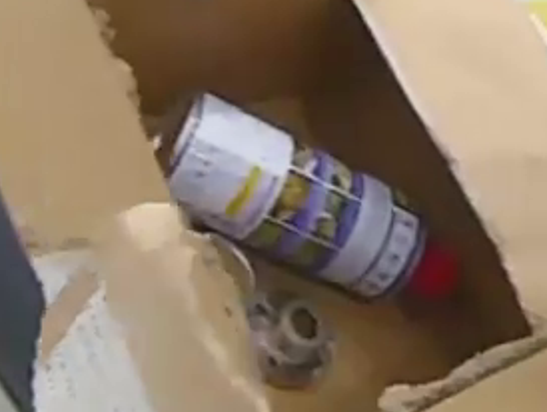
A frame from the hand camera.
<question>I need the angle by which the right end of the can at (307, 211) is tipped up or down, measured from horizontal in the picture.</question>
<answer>down by 29 deg</answer>
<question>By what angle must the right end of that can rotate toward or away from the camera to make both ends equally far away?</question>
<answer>turn it toward the camera by 26 deg</answer>
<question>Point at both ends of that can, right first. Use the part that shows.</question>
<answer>(452, 289) and (165, 132)</answer>
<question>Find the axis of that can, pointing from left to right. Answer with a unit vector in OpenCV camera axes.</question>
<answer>x=0.81, y=0.44, z=0.39</answer>
